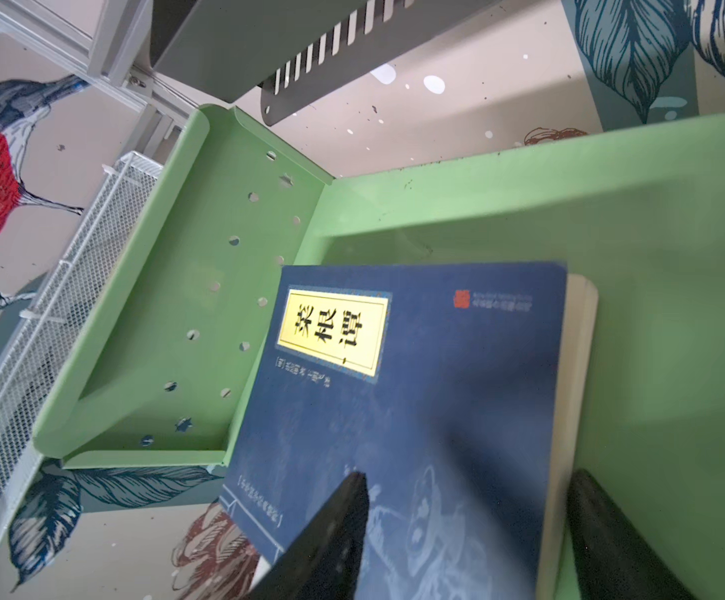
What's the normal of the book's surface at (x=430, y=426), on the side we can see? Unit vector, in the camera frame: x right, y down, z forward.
x=-0.79, y=-0.23, z=-0.56
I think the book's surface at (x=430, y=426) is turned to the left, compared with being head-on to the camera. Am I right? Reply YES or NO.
YES
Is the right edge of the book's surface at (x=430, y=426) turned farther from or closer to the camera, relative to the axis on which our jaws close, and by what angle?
closer by 37 deg
